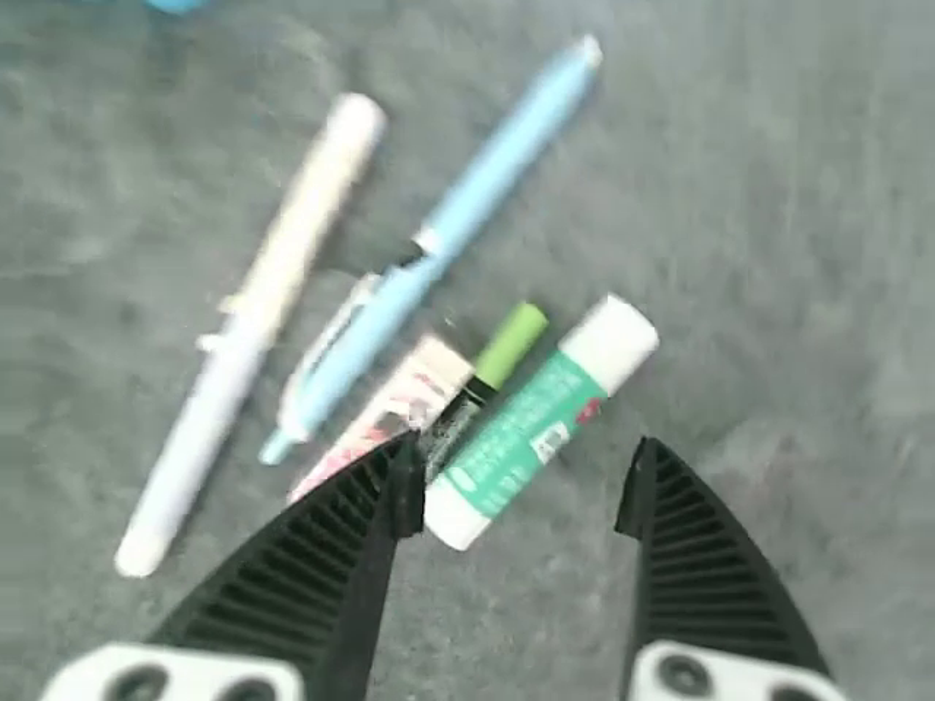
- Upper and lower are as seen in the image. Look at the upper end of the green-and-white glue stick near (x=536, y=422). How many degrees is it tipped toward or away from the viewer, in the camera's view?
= 2° away
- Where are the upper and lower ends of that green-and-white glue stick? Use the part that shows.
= (x=639, y=311) and (x=433, y=533)
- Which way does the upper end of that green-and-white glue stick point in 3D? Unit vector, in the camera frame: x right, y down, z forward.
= [0.68, -0.73, 0.05]
